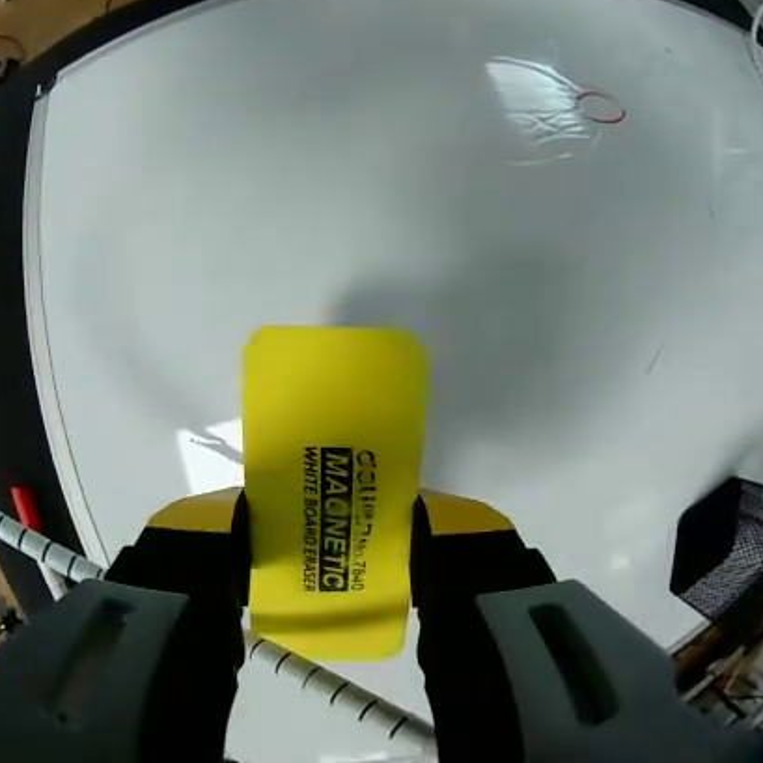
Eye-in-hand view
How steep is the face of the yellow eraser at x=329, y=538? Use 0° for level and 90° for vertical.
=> 5°
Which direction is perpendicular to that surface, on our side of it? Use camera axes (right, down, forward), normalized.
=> [0.12, 0.00, -0.99]
